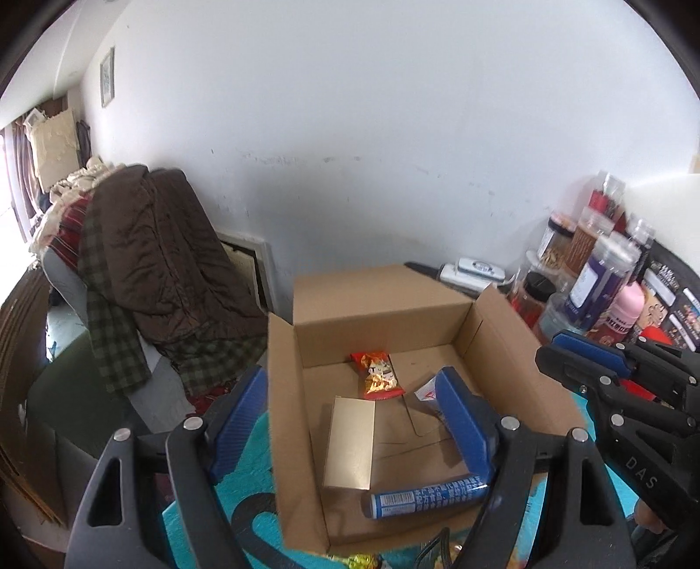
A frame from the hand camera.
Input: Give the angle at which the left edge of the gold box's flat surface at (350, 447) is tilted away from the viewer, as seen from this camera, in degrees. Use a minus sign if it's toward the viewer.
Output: -5
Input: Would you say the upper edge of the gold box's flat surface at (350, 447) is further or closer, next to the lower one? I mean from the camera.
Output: Further
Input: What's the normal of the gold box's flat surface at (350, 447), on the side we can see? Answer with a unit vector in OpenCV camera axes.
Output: [0.08, -0.76, -0.64]
